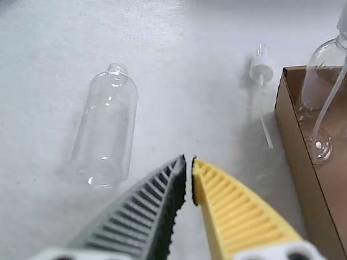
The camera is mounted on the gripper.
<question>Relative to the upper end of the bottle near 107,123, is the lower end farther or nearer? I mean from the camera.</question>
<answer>Nearer</answer>
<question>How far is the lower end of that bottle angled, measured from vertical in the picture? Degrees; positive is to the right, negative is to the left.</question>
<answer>-10</answer>
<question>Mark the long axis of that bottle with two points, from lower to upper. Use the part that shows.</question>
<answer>96,187 and 118,63</answer>
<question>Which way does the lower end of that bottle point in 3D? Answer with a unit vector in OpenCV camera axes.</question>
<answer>(0.01, 0.79, -0.61)</answer>
